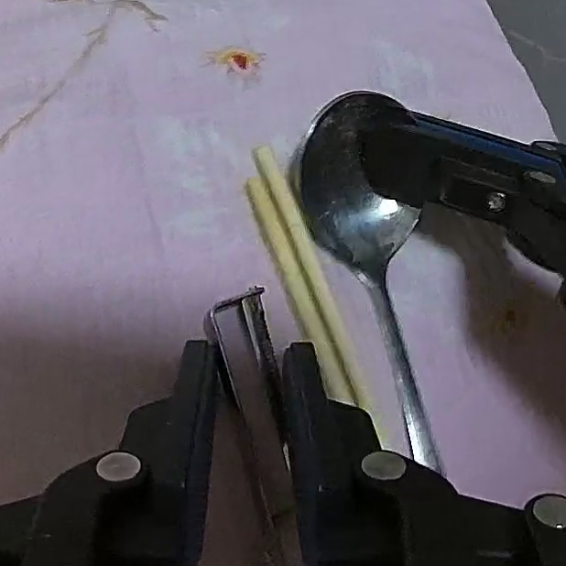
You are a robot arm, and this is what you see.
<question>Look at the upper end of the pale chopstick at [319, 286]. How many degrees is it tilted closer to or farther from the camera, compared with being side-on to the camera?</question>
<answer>6 degrees farther from the camera</answer>
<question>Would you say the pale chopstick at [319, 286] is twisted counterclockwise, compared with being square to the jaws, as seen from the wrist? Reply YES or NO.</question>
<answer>YES</answer>
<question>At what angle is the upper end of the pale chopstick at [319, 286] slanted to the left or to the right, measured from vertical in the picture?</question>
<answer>21 degrees to the left</answer>
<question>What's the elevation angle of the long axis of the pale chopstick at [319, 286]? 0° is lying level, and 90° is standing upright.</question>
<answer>1 degree</answer>
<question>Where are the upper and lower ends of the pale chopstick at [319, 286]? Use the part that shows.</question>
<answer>[263, 146] and [373, 426]</answer>
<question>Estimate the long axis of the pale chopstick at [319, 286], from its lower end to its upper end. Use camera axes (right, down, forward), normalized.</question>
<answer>(-0.36, -0.93, 0.13)</answer>
